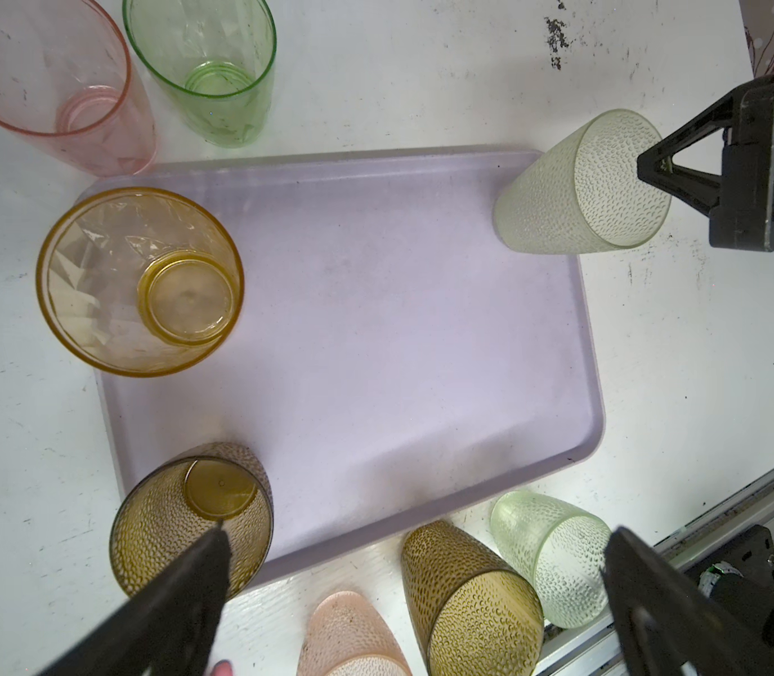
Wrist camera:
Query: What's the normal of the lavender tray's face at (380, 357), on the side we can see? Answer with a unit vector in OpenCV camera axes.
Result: [0.24, -0.01, -0.97]
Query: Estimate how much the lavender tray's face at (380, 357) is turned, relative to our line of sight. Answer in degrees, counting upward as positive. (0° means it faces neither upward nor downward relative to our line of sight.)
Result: -2
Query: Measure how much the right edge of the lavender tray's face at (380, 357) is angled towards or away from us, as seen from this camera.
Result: Away by 13°
